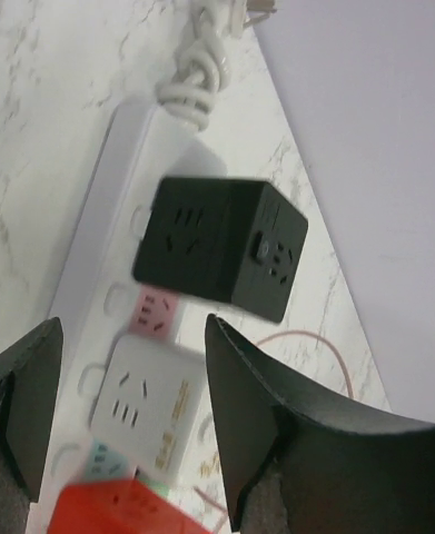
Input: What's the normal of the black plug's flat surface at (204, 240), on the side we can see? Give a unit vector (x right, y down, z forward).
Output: (-0.43, -0.25, -0.87)
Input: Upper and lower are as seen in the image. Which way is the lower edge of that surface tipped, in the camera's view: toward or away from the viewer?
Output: toward
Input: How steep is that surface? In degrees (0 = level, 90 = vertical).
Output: 85 deg
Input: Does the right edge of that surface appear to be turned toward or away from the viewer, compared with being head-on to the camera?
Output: toward
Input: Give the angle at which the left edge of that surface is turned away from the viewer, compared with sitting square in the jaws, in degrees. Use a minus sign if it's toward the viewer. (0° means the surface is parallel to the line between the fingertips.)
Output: 35
